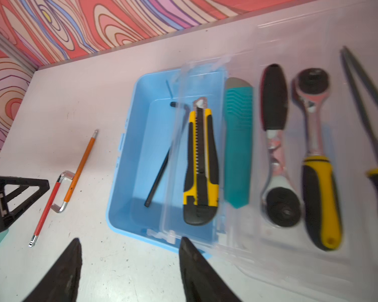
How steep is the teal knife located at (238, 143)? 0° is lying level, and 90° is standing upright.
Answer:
2 deg
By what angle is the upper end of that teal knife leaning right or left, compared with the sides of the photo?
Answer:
1 deg right
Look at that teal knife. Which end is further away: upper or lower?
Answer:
the upper end
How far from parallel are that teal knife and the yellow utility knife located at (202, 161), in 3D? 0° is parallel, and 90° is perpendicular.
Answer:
7 deg
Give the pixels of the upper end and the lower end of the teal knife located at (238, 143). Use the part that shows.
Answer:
(239, 76) and (237, 208)
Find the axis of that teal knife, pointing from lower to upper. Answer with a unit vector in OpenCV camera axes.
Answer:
(0.08, -0.95, 0.30)
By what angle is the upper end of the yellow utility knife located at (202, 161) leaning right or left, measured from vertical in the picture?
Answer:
0 deg
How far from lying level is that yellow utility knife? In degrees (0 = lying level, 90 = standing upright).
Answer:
3 deg
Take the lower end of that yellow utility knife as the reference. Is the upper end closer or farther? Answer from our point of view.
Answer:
farther
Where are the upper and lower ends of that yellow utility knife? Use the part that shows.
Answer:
(201, 97) and (202, 227)
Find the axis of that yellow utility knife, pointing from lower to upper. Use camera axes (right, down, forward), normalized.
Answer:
(0.02, -0.92, 0.39)
